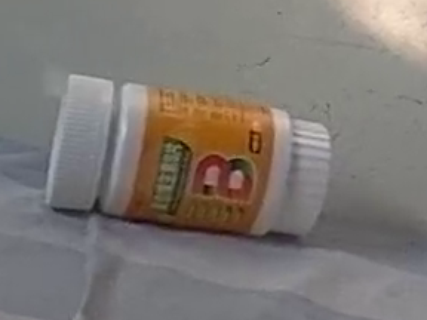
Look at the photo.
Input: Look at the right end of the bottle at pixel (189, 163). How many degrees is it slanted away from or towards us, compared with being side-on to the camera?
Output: Away by 9°.
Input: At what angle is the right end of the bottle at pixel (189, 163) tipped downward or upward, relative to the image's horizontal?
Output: Down by 9°.
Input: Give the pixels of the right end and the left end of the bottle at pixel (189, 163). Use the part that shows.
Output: (327, 186) and (52, 143)
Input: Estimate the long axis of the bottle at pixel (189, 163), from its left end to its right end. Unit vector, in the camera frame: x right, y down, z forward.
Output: [0.97, 0.17, 0.17]
